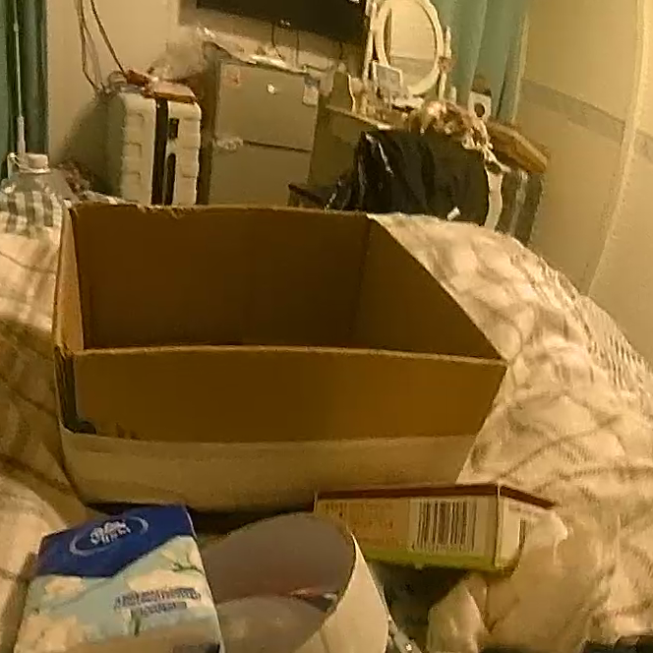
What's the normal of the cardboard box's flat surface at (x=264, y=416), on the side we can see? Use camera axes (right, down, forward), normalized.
[0.36, 0.43, -0.83]

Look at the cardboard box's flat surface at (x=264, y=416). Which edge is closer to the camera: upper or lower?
Upper

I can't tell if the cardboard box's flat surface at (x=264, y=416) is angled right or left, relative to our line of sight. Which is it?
Right

